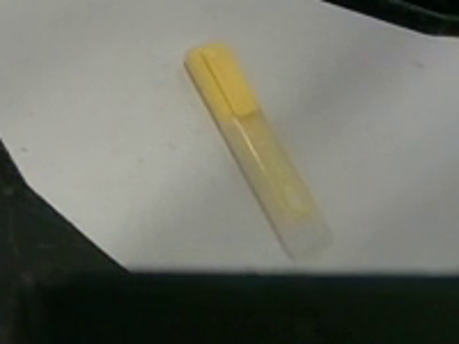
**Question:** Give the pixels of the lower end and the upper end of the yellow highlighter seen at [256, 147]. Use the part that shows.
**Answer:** [315, 254] and [200, 46]

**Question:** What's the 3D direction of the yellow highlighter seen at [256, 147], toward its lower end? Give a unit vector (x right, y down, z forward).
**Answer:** (0.45, 0.89, -0.08)

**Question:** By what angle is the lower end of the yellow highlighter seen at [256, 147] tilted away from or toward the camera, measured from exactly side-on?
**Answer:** 5° toward

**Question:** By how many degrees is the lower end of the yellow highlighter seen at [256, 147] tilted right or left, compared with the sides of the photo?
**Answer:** 29° right

